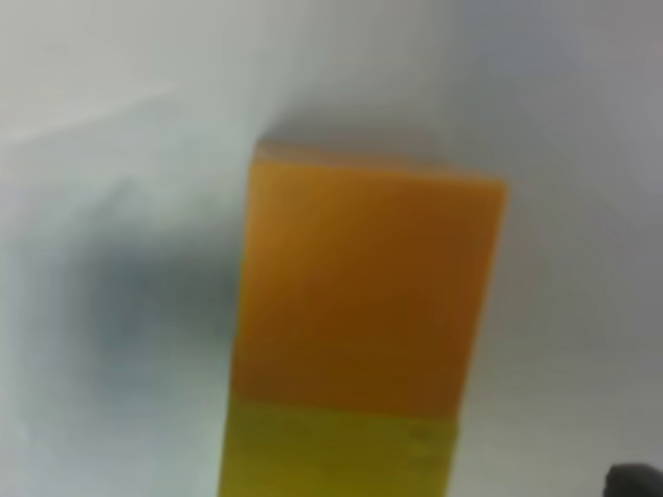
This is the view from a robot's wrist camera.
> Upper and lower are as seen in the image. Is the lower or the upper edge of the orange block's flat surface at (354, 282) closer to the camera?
upper
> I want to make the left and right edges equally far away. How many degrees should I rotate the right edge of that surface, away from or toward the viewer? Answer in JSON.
{"turn": "toward", "degrees": 6}
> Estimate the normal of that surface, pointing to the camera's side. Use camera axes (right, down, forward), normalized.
(0.08, 0.18, -0.98)
